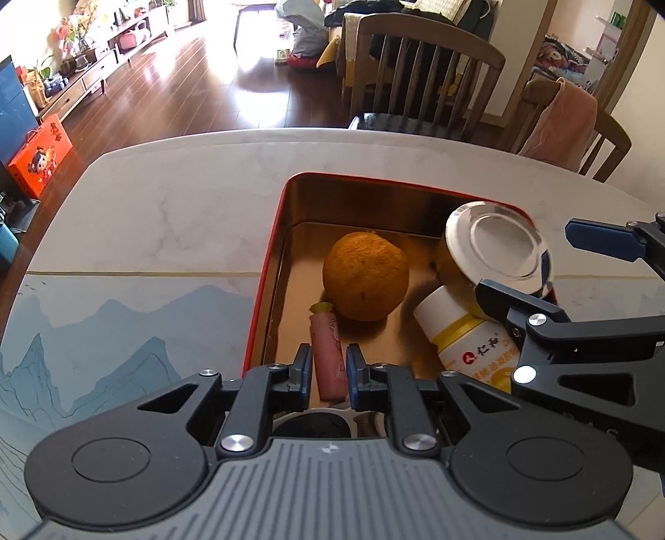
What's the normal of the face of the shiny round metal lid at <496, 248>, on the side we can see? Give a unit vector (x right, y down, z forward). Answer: (-0.16, -0.61, -0.78)
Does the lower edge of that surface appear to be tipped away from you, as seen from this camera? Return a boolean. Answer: false
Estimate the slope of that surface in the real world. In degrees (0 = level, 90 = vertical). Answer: 15°
